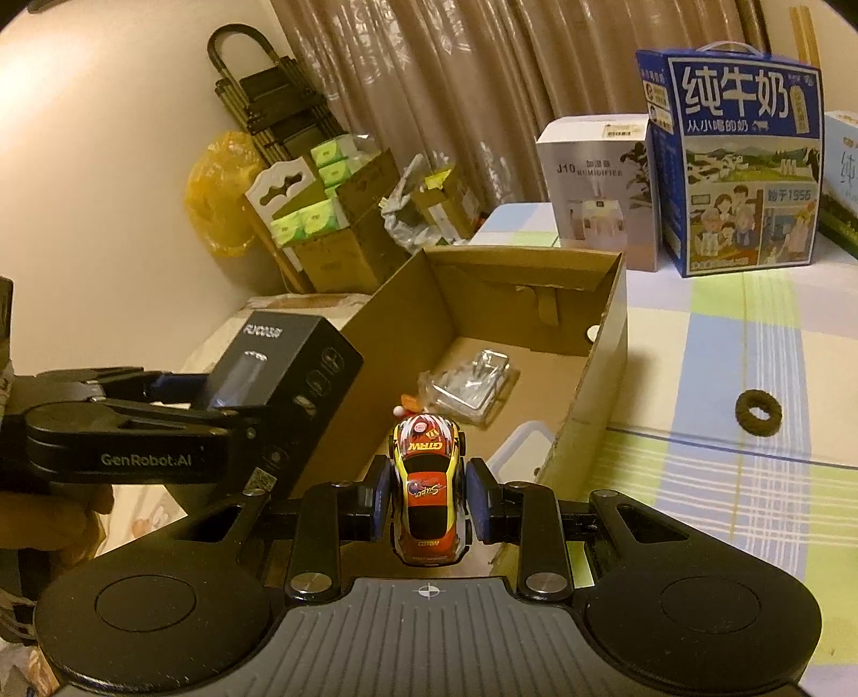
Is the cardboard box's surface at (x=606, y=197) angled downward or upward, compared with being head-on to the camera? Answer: down
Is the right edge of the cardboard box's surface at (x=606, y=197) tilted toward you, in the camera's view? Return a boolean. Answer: true
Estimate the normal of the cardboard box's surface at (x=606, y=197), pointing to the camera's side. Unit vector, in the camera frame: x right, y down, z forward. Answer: (-0.51, 0.69, -0.52)
